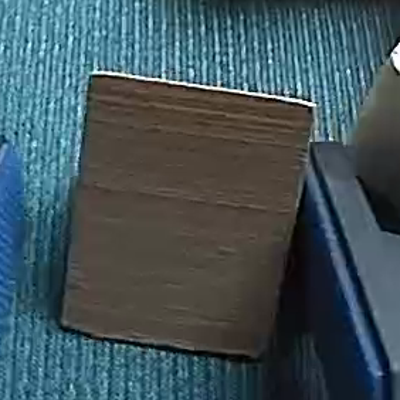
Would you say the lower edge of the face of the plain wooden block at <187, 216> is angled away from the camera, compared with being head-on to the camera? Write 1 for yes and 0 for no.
1
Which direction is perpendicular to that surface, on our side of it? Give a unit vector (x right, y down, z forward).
x=-0.03, y=0.38, z=-0.92
